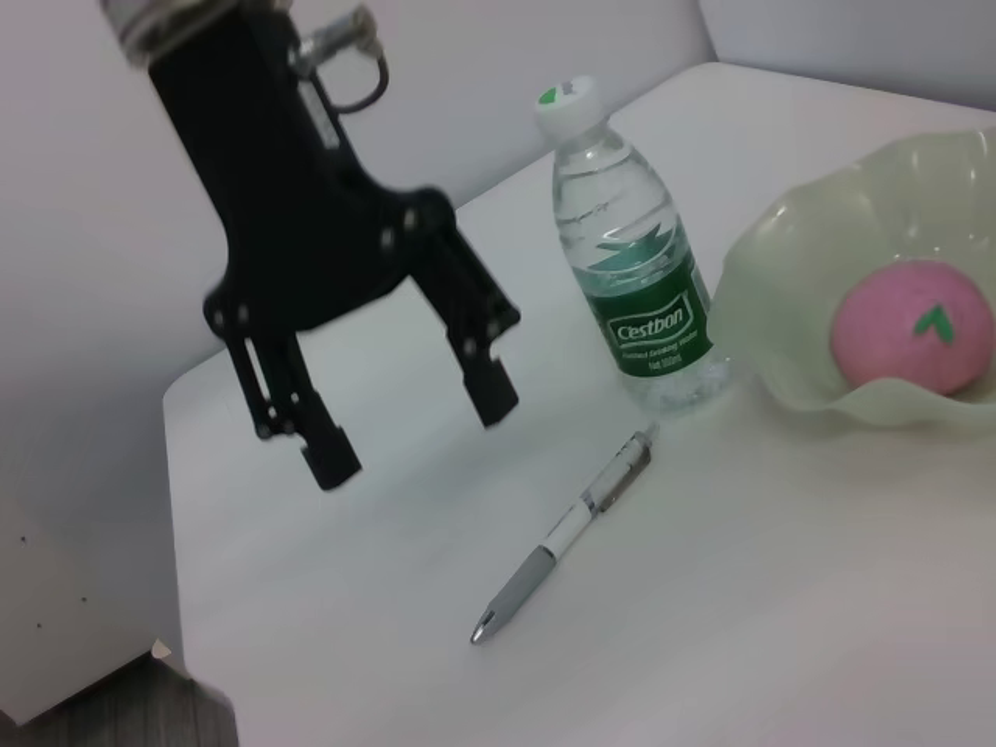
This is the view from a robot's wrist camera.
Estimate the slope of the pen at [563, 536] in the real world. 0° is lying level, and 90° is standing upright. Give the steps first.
Ends: upper [653, 433]; lower [471, 643]
Axis, lower to upper (right, down, forward): x=0.65, y=-0.64, z=0.41
Up: x=-0.42, y=-0.76, z=-0.50
Result: 1°.
